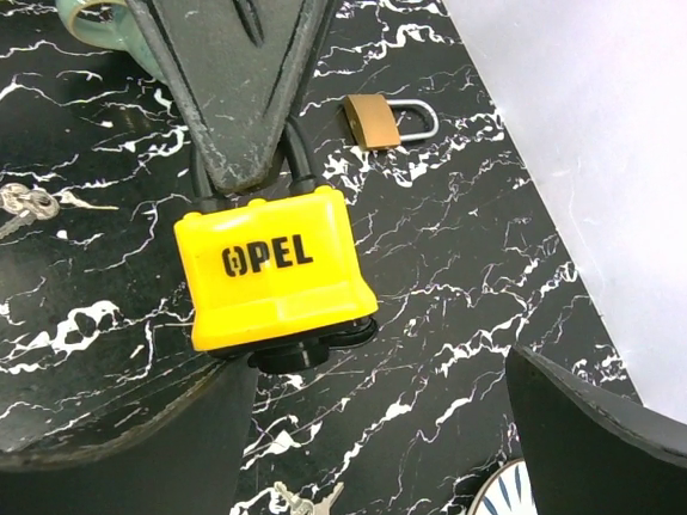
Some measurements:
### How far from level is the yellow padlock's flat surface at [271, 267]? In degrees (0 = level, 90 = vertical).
33 deg

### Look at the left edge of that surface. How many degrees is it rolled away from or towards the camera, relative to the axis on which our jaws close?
5 deg towards

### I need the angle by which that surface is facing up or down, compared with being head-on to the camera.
1 deg up

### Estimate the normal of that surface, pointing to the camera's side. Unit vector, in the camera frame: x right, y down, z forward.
(-0.01, -0.04, -1.00)

